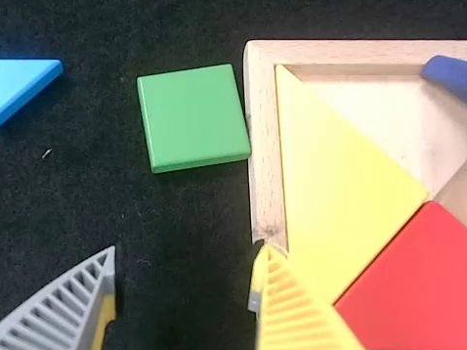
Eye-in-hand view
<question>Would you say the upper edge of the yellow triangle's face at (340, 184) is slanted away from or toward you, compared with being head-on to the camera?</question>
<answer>Away from me</answer>
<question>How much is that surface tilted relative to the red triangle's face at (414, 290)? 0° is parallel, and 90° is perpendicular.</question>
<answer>2 degrees</answer>
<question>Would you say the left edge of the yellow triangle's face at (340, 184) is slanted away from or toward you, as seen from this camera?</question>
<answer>Toward me</answer>
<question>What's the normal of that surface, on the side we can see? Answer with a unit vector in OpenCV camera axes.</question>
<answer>[0.21, -0.28, -0.94]</answer>
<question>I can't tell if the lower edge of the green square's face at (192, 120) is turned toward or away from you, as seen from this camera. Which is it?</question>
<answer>Toward me</answer>
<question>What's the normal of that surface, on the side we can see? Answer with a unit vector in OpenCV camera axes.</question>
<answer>[0.20, -0.27, -0.94]</answer>
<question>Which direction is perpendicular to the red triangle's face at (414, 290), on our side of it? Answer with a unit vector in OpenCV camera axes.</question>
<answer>[0.21, -0.24, -0.95]</answer>
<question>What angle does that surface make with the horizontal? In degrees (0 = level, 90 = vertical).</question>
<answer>2 degrees</answer>
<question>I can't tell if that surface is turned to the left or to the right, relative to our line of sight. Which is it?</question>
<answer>To the right</answer>
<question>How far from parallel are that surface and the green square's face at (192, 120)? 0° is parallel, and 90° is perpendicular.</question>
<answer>2 degrees</answer>
